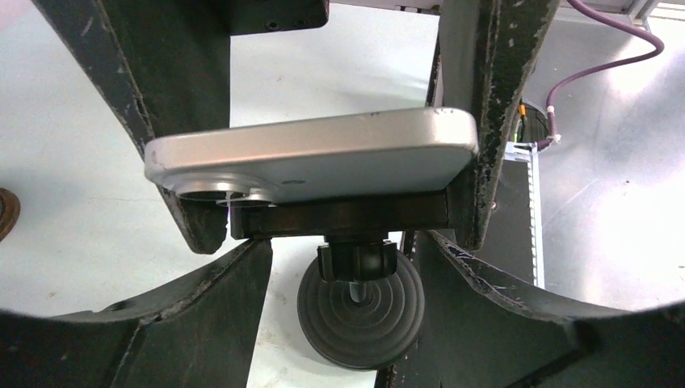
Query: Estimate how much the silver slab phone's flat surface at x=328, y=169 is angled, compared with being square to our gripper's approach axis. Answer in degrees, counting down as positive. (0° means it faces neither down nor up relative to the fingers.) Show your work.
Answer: Normal (right, down, forward): (0.06, 0.97, -0.22)
Fingers: (0.00, -0.77, 0.64)
Result: 27
